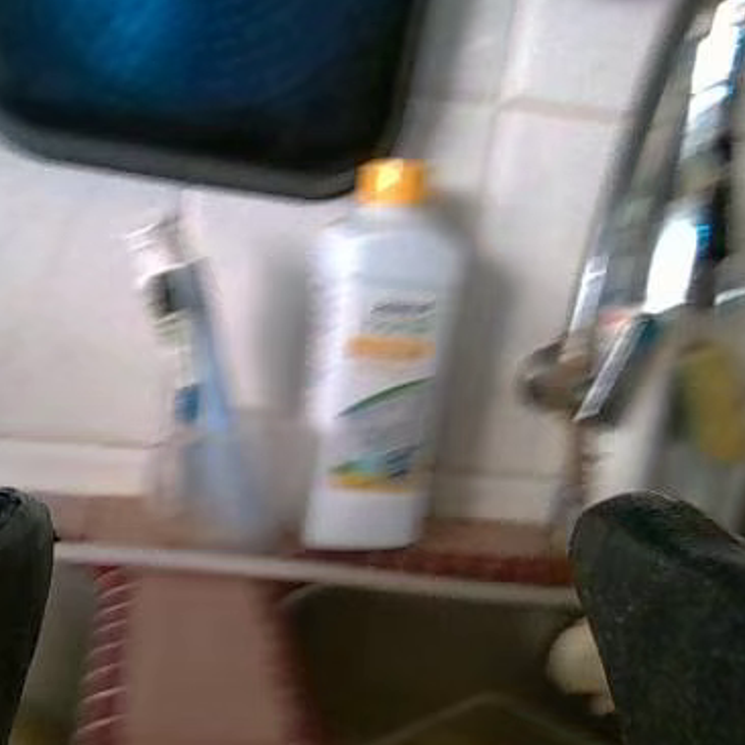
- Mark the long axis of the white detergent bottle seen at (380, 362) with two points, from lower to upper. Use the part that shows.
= (366, 552) and (394, 159)
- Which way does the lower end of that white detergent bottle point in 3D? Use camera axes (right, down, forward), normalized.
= x=-0.06, y=0.99, z=0.12
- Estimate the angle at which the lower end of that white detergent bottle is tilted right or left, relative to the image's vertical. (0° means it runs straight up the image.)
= 4° left
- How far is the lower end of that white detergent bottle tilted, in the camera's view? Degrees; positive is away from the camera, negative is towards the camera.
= 6
